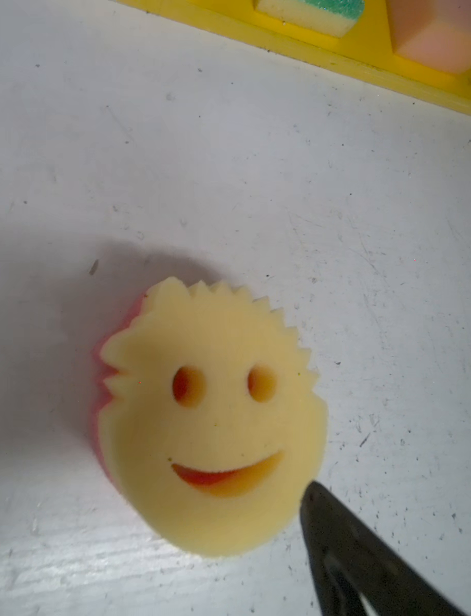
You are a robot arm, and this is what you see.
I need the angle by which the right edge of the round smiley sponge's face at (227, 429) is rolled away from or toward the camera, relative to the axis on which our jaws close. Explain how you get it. Normal (right, down, forward): (0.55, -0.14, -0.82)
Line between the fingertips: (0.96, -0.01, 0.27)
Result: away from the camera by 18 deg
